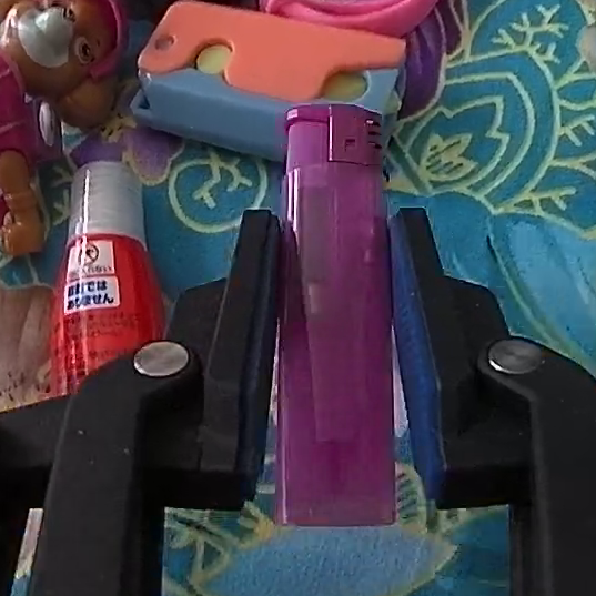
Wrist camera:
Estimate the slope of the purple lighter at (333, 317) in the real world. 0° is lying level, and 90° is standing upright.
4 degrees.
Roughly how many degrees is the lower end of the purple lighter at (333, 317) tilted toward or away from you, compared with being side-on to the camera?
15 degrees toward.
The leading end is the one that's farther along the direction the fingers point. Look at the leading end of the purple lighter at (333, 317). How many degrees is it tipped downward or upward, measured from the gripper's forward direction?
39 degrees up.
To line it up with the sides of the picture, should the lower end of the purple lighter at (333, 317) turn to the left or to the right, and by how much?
Turn it 1 degree left.
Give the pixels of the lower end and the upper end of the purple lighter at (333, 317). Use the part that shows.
(337, 526) and (328, 105)
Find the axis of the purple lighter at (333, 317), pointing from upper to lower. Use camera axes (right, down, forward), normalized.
[0.00, 0.96, -0.27]
